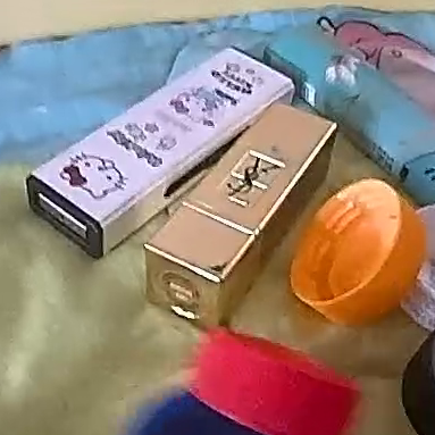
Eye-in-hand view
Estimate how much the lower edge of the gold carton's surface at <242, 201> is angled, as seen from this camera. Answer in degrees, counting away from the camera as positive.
-47
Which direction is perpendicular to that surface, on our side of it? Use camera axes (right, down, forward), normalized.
(0.06, -0.71, -0.70)
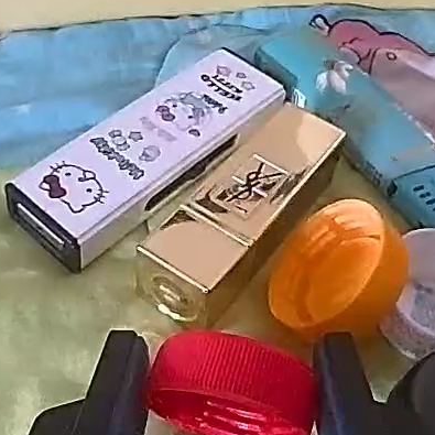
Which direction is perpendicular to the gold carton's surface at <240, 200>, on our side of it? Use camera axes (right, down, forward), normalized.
(0.08, -0.66, -0.74)
